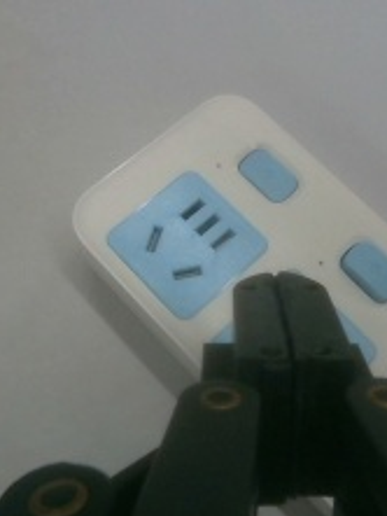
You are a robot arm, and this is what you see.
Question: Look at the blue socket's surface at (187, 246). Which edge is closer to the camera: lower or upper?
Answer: lower

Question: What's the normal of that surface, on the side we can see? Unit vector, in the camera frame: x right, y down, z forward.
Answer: [0.02, -0.36, -0.93]

